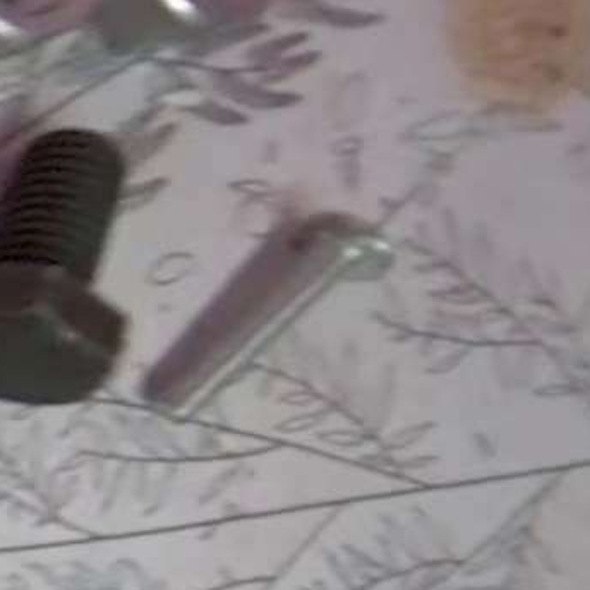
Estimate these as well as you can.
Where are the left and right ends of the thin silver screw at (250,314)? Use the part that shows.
(152,404) and (358,215)
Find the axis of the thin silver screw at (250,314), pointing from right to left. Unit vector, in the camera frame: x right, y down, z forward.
(-0.52, 0.60, -0.60)
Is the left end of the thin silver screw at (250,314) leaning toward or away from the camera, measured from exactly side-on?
Toward.
